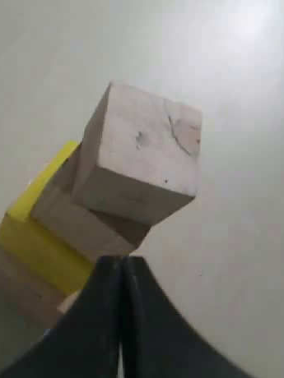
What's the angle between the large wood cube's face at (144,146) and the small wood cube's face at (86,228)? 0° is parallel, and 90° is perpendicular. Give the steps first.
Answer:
Normal (right, down, forward): (0.41, -0.34, -0.84)
Other normal: (-0.43, 0.73, -0.54)
Result: 88°
